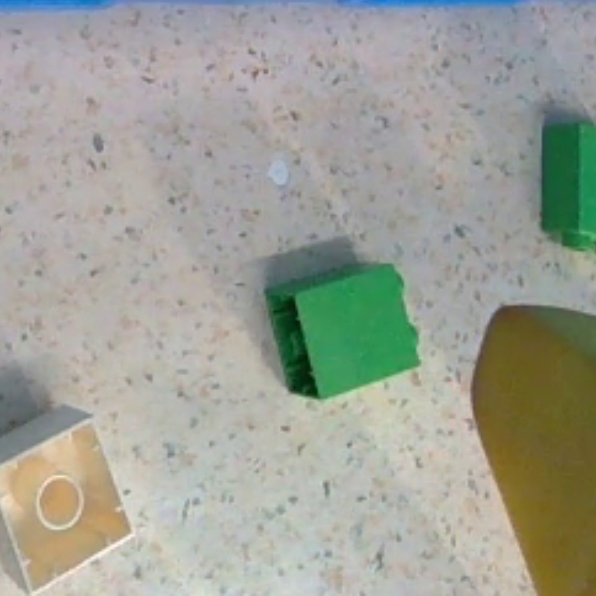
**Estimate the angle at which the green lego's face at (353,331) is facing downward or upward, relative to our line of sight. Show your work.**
Normal (right, down, forward): (0.58, 0.01, -0.82)
Result: 2° down

